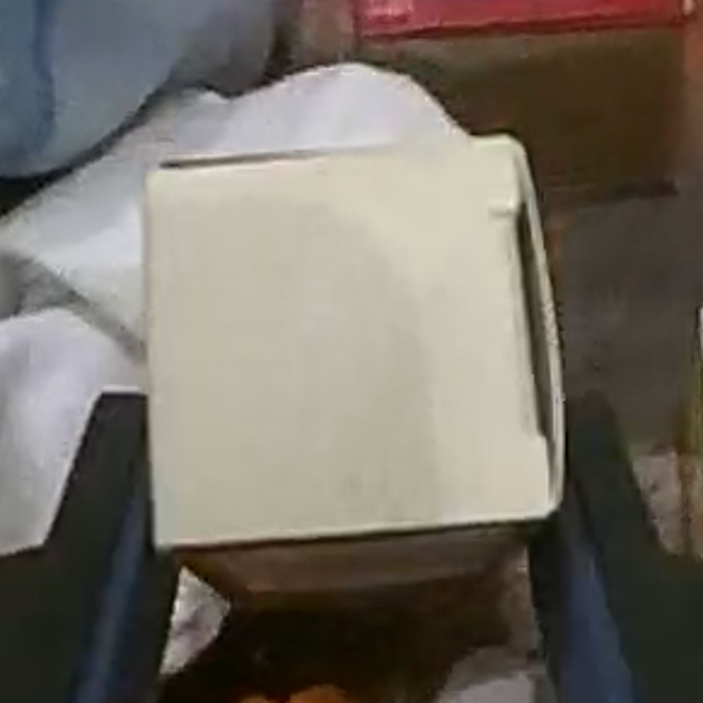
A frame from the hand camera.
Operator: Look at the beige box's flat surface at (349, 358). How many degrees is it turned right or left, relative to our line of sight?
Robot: 2° left
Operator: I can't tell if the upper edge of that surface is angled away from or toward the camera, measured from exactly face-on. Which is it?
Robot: away
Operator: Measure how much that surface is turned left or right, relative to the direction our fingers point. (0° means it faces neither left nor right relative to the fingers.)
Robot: 3° left
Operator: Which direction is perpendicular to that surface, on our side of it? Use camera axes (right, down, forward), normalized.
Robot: (-0.03, -0.20, -0.98)
